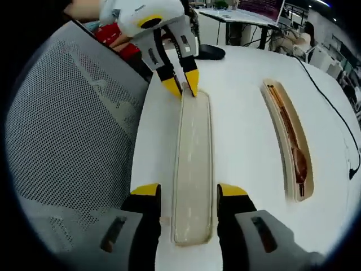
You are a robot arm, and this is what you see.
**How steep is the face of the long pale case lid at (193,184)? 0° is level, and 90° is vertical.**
10°

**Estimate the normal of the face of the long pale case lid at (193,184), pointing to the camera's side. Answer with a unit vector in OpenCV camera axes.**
x=-0.03, y=-0.36, z=-0.93

